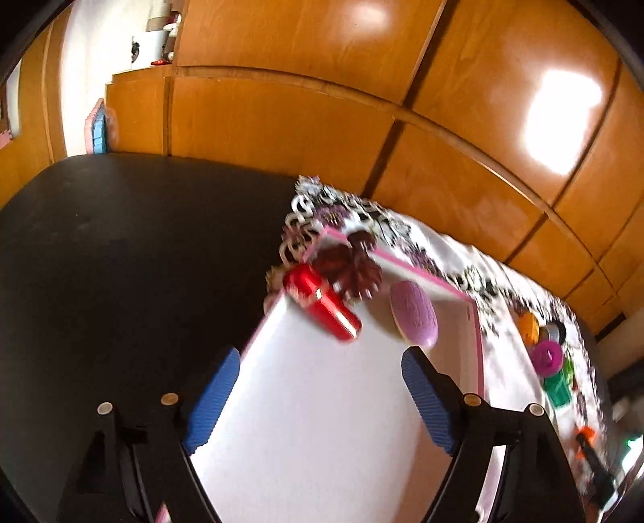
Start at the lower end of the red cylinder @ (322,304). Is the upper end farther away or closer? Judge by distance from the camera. Closer
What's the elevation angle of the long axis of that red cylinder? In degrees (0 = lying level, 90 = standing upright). 31°
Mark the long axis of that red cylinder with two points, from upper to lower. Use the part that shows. (288,269) and (356,338)
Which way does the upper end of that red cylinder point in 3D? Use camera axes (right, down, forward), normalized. [-0.65, -0.72, -0.25]
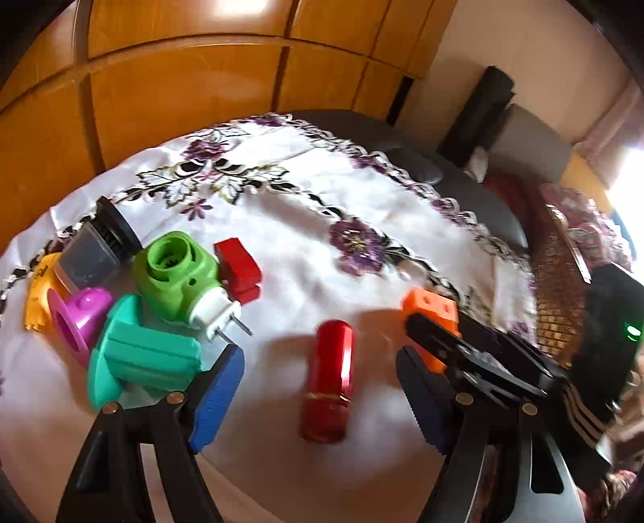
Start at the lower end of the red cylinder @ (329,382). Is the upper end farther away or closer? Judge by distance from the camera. Farther away
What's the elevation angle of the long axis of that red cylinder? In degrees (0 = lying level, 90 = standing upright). 4°
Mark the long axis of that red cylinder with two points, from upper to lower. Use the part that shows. (336,320) and (320,443)
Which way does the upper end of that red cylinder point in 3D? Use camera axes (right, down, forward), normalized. [0.13, -0.78, 0.62]
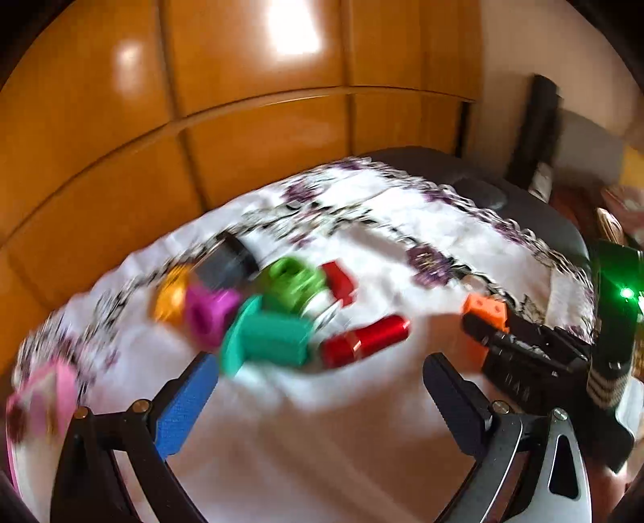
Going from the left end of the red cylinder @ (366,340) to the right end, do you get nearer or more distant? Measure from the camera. More distant
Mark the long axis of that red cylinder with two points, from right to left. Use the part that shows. (410,322) and (321,357)
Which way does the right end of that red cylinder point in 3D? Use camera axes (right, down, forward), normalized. [0.92, -0.25, 0.29]
